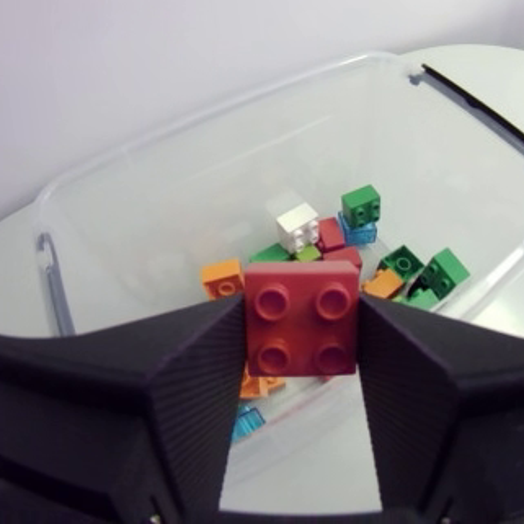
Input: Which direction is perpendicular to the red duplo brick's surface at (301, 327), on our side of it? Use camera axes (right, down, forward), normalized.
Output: x=-0.13, y=0.17, z=-0.98
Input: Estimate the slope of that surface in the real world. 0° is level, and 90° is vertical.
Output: 40°
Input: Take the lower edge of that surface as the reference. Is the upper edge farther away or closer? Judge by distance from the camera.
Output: closer
